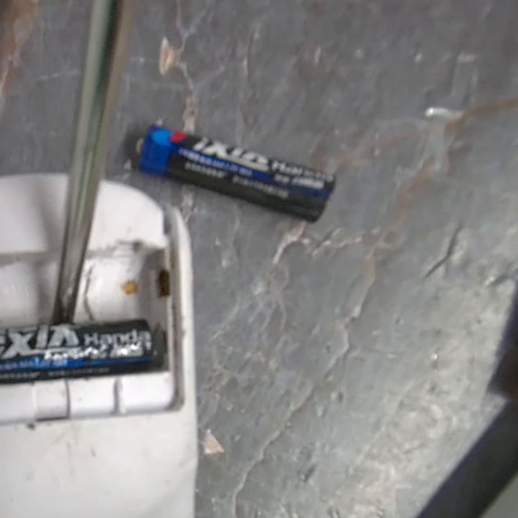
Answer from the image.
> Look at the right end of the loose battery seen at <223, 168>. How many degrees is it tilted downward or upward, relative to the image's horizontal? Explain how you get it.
Ends: right <328, 202>; left <126, 137>
Result: Down by 18°.
